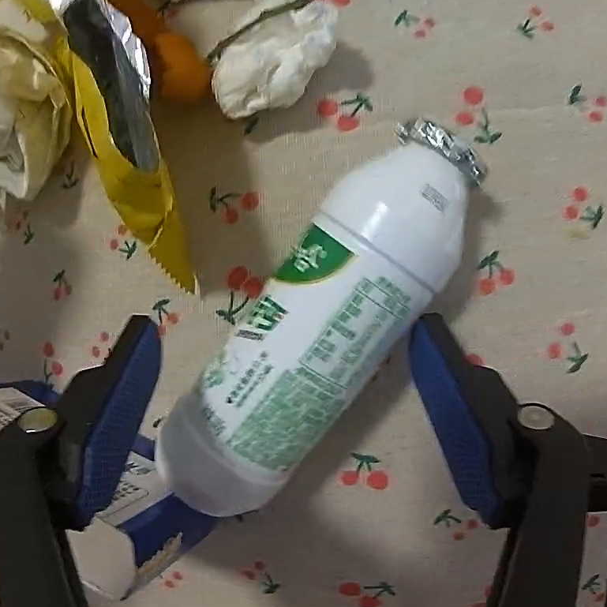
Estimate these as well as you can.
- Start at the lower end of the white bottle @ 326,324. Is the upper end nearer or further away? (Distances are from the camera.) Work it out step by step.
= Ends: upper 459,138; lower 180,499
Axis, lower to upper (right, down, forward): (0.60, -0.79, -0.11)
Result: Nearer.
